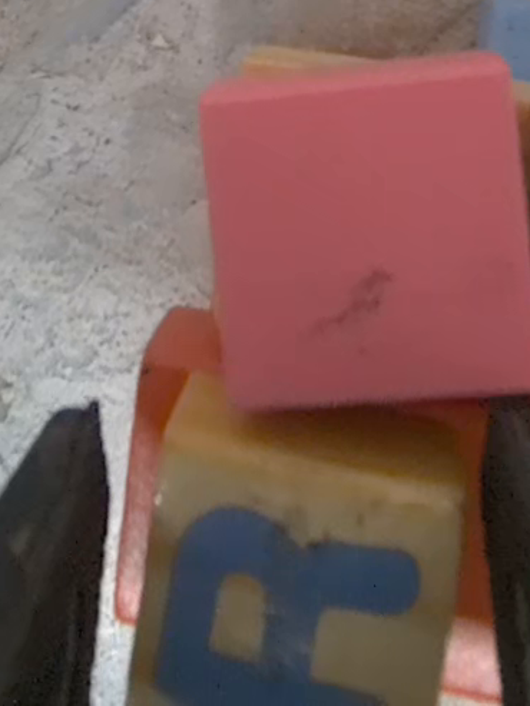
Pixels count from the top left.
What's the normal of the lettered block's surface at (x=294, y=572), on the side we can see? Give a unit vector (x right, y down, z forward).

[-0.13, 0.24, -0.96]

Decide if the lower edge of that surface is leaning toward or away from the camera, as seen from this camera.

away from the camera

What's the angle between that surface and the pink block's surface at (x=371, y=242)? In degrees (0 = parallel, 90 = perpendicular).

6 degrees

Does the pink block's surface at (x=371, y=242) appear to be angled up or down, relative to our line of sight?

down

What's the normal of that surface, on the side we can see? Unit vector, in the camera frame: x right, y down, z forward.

[-0.14, 0.34, -0.93]

